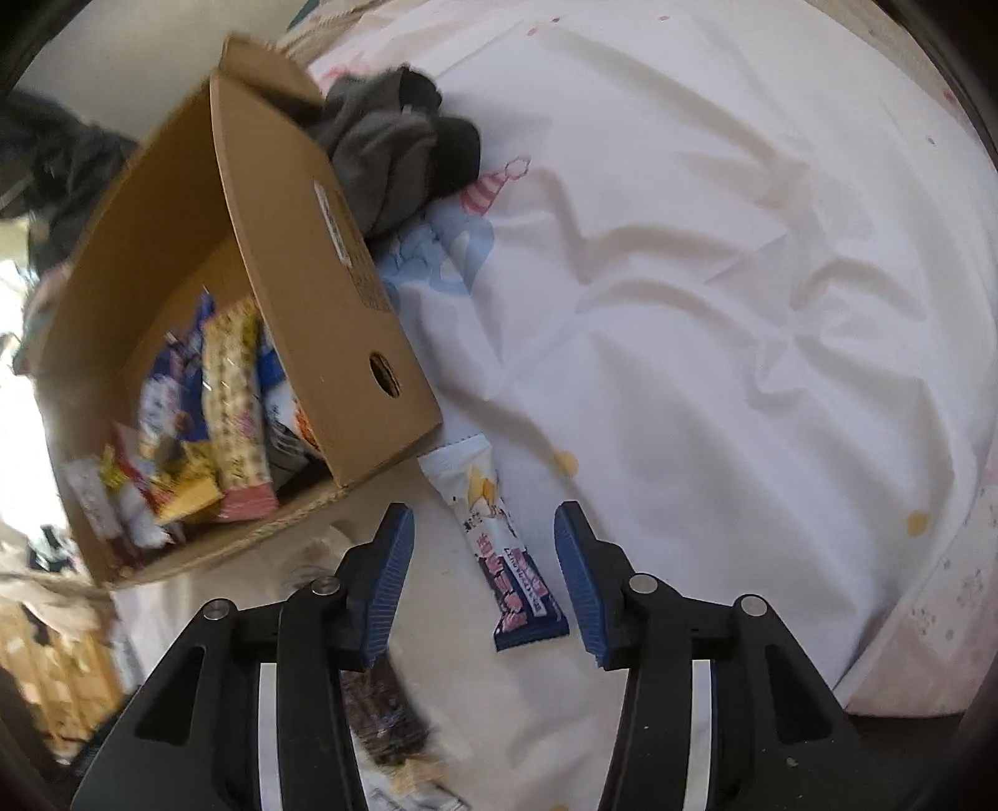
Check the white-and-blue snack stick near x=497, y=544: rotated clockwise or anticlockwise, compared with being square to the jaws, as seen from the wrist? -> anticlockwise
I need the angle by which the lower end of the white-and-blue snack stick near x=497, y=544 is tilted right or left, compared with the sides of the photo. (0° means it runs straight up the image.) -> right by 25°
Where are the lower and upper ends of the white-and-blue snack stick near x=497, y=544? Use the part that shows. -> x=545, y=644 and x=450, y=443
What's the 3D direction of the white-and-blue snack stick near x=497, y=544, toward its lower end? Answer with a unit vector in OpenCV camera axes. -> [0.43, 0.84, -0.33]
